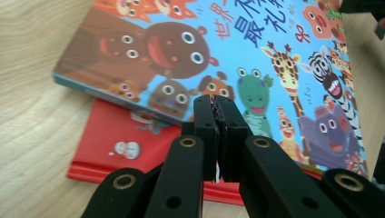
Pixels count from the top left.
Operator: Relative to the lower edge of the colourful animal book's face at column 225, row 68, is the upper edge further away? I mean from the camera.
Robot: Yes.
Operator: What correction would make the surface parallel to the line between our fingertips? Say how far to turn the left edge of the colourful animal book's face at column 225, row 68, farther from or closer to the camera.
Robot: Turn it 23 deg farther from the camera.
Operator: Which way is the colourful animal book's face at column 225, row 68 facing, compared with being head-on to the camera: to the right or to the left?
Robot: Right.
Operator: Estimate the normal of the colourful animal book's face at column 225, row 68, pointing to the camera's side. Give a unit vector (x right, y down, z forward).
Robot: [0.39, -0.30, -0.87]
